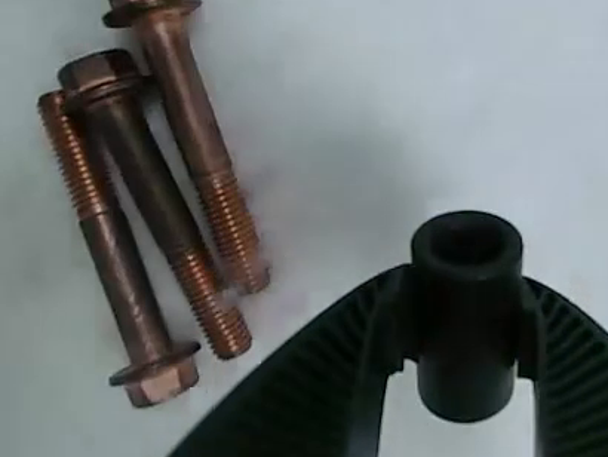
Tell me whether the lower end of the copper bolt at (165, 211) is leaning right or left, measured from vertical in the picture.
Right.
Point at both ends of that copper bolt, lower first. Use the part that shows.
(238, 355) and (86, 56)
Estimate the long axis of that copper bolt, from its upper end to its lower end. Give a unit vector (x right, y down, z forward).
x=0.41, y=0.90, z=0.12
